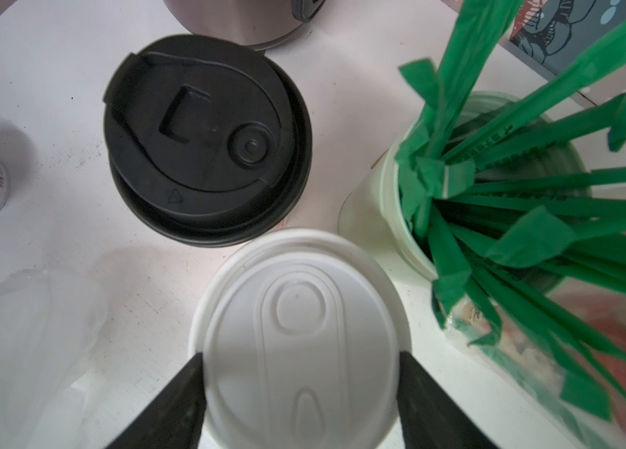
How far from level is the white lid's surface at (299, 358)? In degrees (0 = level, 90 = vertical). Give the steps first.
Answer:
Normal (right, down, forward): [0.06, -0.13, -0.99]
Up: [0.09, -0.14, -0.99]
Result: 2 degrees
